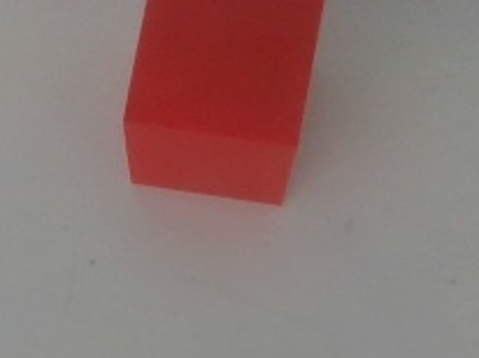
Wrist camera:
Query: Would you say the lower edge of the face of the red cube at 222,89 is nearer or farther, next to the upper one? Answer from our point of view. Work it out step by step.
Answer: Normal (right, down, forward): x=0.04, y=-0.35, z=-0.94
Result: nearer
